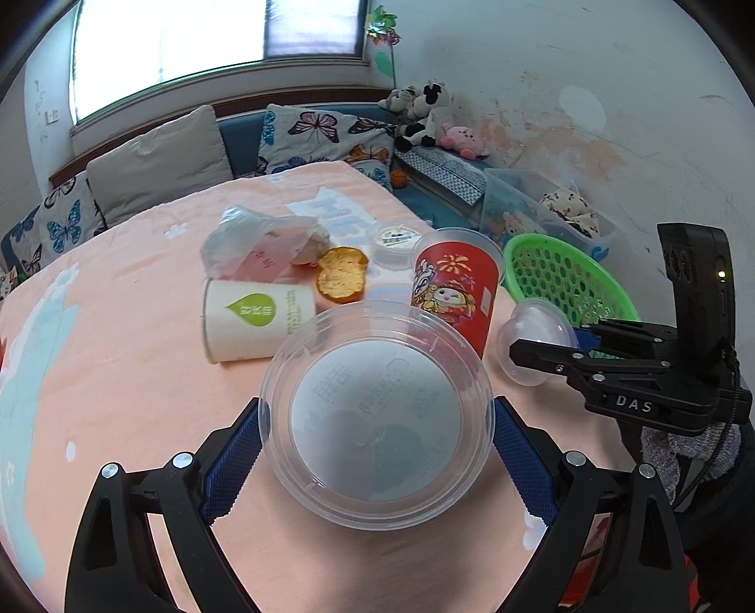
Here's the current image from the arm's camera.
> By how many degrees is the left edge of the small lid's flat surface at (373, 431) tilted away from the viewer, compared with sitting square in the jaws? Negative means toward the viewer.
0
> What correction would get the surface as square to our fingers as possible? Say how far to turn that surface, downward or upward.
Turn it down by 34°.
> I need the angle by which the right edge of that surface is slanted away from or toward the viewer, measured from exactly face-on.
0°.
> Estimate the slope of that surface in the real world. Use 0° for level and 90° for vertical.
23°.
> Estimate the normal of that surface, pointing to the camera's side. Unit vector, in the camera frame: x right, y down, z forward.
x=0.02, y=-0.37, z=-0.93
